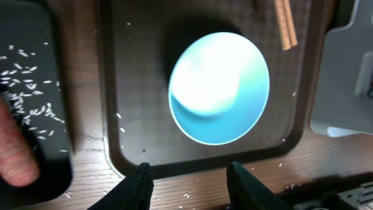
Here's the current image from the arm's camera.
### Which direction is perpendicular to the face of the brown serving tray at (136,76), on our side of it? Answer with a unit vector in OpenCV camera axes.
(0.33, 0.21, -0.92)

